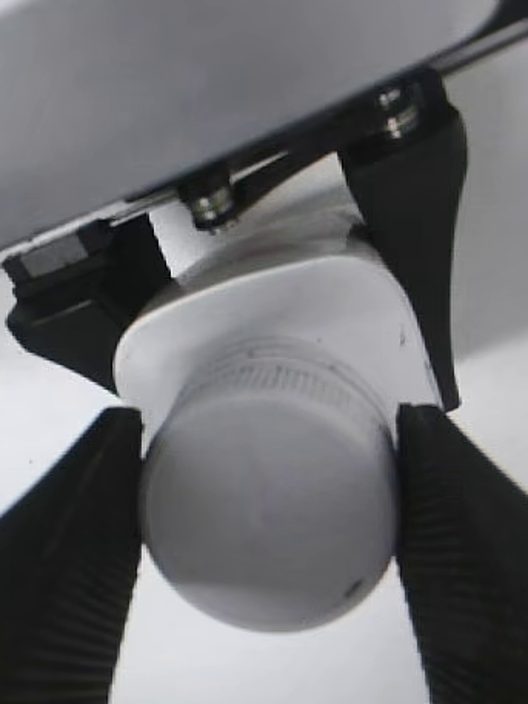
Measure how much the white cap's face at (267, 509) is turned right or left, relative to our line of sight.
8° left

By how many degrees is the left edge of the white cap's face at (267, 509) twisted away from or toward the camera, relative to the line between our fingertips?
8° away from the camera

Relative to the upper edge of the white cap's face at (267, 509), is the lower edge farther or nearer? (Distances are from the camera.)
farther

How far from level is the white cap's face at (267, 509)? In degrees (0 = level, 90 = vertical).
2°

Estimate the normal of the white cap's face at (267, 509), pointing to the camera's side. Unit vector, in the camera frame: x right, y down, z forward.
[-0.13, 0.25, -0.96]

